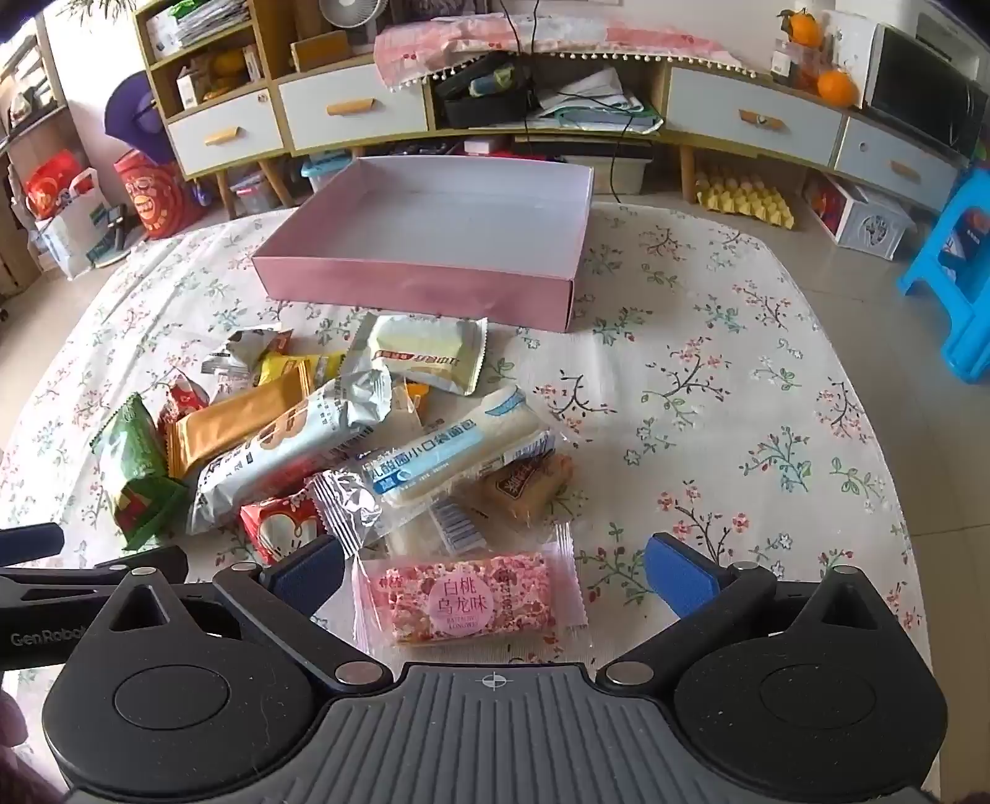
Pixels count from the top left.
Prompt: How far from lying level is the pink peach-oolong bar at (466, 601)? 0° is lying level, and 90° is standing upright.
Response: 1°

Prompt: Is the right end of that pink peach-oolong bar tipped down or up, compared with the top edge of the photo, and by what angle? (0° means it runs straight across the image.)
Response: 7° up

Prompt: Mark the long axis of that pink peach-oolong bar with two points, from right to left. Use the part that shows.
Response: (551, 588) and (382, 609)

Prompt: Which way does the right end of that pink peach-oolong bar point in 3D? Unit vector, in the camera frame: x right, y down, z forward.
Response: x=0.99, y=-0.12, z=0.08

